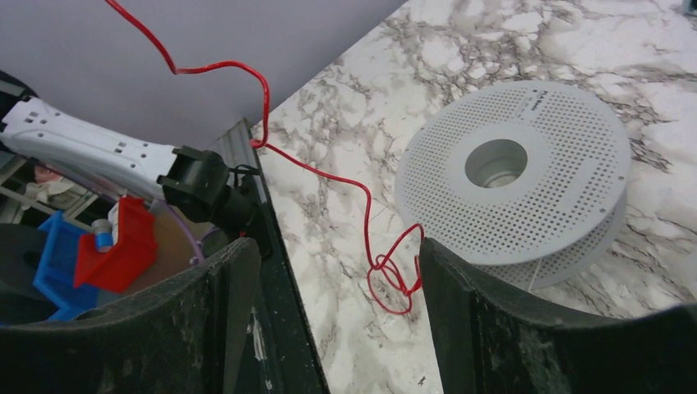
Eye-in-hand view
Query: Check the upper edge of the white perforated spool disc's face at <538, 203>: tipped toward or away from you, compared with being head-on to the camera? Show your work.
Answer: Normal (right, down, forward): x=-0.51, y=-0.50, z=-0.70
Result: Away from me
